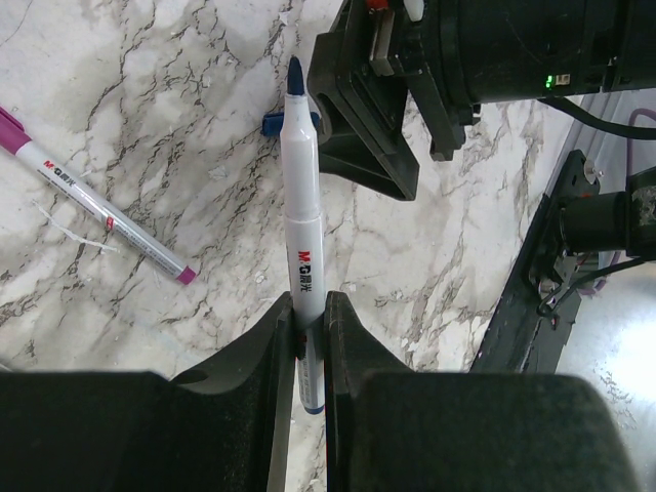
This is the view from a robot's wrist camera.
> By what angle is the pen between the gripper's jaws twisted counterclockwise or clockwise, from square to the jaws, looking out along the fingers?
1 deg counterclockwise
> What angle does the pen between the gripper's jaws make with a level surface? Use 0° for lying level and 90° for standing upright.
31 deg
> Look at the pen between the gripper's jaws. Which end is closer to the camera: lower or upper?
the upper end
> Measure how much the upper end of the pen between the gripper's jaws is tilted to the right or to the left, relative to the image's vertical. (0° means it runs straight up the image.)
4 deg to the left
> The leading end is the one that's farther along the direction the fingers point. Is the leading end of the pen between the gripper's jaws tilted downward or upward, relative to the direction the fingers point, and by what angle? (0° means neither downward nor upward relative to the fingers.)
75 deg upward
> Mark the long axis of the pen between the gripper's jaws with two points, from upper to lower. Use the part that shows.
column 293, row 56 and column 315, row 413
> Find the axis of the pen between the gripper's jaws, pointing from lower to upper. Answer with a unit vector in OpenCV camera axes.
(-0.02, -0.83, -0.56)
